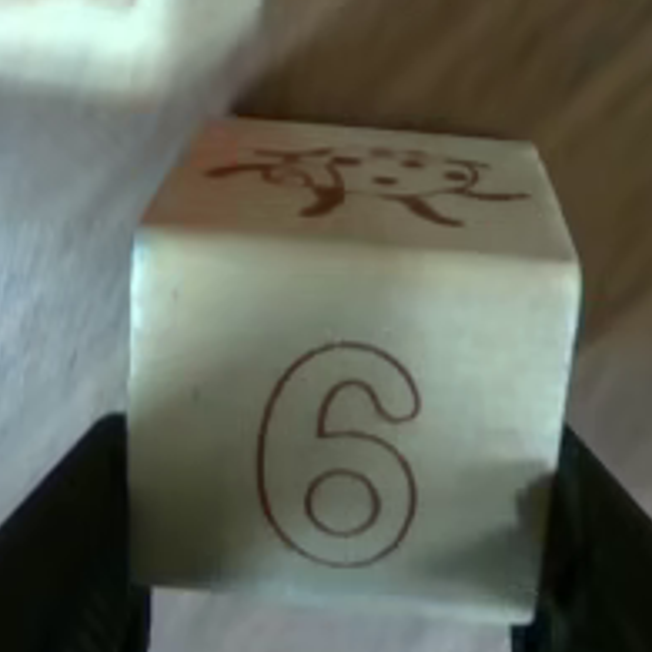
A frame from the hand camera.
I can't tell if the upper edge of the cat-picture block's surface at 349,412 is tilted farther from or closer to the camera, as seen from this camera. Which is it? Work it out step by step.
Normal (right, down, forward): x=-0.05, y=0.36, z=-0.93
Result: closer to the camera
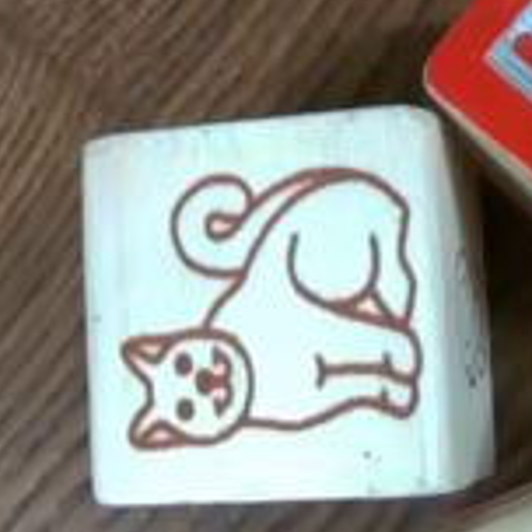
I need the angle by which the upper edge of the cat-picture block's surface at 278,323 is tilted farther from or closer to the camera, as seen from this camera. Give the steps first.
Normal (right, down, forward): x=-0.29, y=-0.11, z=-0.95
Result: farther from the camera by 4°
